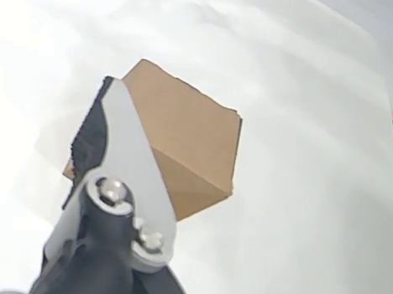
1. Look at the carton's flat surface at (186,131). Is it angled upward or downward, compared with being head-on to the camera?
Up.
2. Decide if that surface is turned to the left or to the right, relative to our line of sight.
Right.
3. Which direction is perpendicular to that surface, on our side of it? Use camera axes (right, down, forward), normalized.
x=0.60, y=-0.47, z=-0.65
